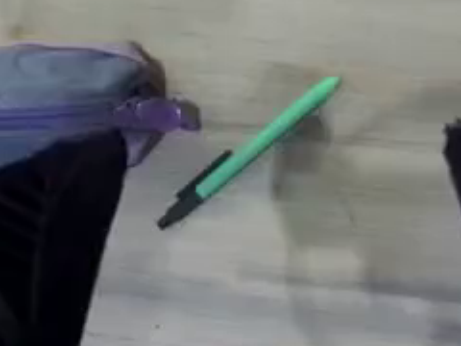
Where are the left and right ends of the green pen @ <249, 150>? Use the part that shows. <157, 224> and <339, 78>
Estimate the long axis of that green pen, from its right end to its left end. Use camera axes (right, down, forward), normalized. (-0.76, 0.61, 0.21)
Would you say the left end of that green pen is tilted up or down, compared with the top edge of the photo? down
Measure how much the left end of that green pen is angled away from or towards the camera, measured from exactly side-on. 10° away from the camera
